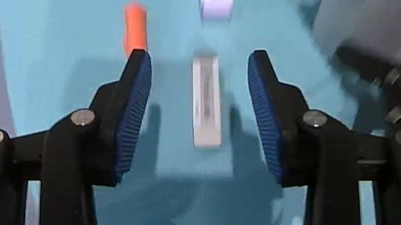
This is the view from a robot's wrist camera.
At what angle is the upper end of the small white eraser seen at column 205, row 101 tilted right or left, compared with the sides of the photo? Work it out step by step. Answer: Ends: upper column 205, row 55; lower column 206, row 147
Result: 1 degree left.
